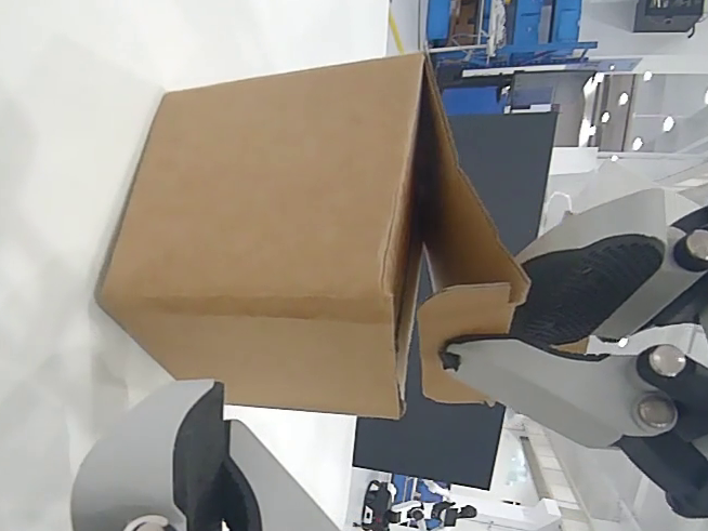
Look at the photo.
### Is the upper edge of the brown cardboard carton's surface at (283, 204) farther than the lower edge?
yes

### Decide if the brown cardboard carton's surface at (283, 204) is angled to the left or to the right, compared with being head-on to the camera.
to the left

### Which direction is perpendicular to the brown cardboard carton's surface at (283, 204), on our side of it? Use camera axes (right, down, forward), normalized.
[-0.10, -0.58, -0.81]

